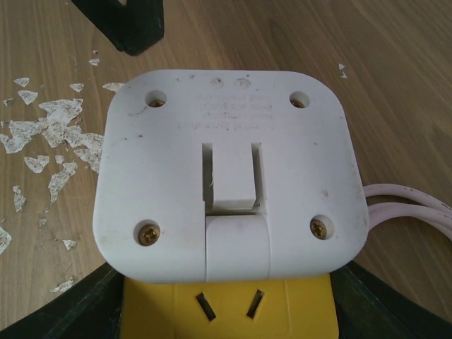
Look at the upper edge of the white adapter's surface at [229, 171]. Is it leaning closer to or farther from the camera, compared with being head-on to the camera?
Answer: Farther from the camera
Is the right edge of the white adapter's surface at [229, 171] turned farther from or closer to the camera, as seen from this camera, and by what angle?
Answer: 5 degrees farther from the camera
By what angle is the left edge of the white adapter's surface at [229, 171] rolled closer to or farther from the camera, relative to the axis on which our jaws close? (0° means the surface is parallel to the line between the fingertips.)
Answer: 5 degrees closer to the camera
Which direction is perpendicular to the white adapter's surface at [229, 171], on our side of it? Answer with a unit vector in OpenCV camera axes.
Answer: (0.07, -0.37, -0.93)
